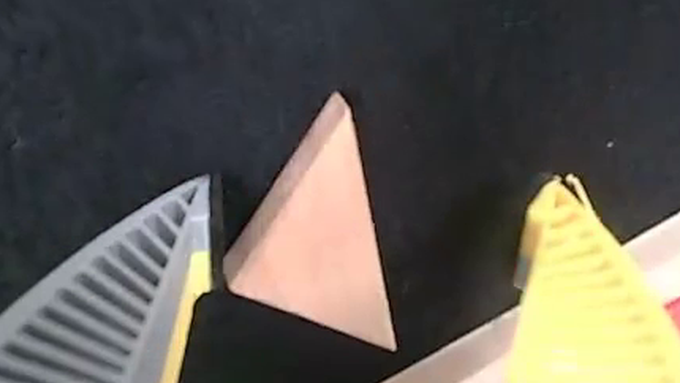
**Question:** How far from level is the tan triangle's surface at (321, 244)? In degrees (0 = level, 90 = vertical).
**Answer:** 3°

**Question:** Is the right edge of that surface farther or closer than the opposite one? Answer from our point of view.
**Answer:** farther

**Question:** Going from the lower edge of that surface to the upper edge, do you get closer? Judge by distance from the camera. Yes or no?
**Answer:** yes

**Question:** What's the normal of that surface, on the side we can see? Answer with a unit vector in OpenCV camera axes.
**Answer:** [0.35, 0.49, -0.80]

